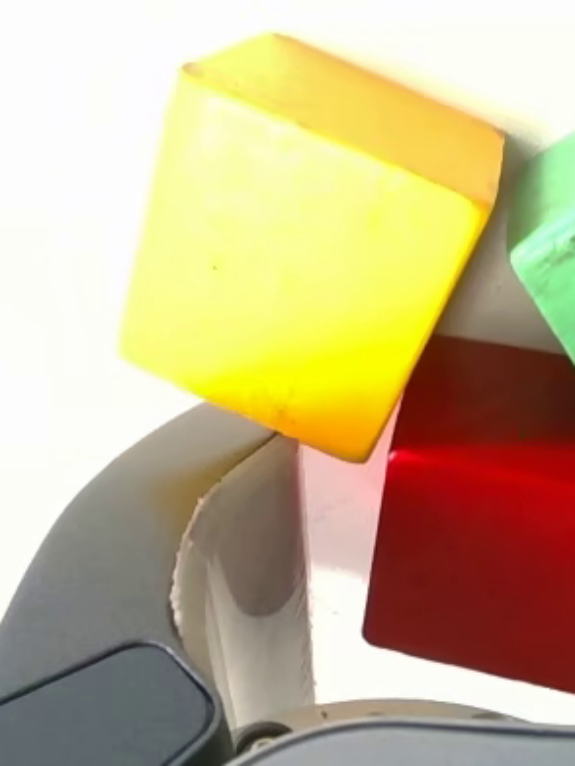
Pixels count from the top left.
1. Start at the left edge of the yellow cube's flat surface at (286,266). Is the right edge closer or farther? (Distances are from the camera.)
closer
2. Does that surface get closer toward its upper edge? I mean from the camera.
yep
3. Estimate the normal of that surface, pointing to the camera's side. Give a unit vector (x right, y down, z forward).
(-0.26, 0.43, -0.86)
